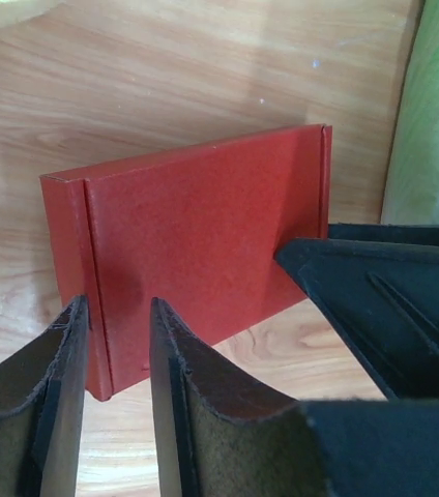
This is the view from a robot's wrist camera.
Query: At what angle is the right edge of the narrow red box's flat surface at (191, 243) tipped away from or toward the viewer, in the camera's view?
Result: away by 42 deg
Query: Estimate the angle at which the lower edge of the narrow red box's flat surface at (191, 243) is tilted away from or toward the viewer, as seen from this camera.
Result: away by 16 deg
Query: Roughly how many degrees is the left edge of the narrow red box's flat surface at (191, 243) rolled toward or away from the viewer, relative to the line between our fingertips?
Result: toward by 32 deg
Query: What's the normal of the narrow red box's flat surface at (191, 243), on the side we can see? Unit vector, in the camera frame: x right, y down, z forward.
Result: (0.69, 0.21, -0.69)
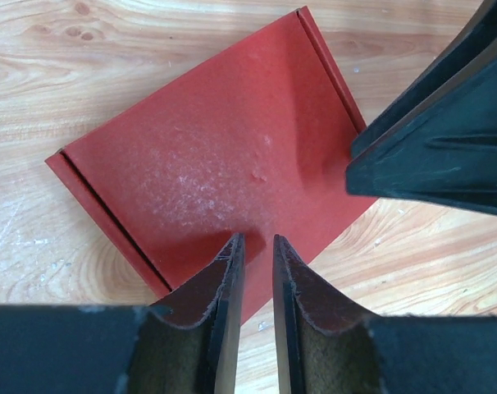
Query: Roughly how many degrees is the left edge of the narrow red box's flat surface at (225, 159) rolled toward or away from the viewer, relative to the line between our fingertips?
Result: toward by 26 deg
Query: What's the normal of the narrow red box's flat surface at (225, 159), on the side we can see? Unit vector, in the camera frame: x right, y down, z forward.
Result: (0.41, 0.02, -0.91)
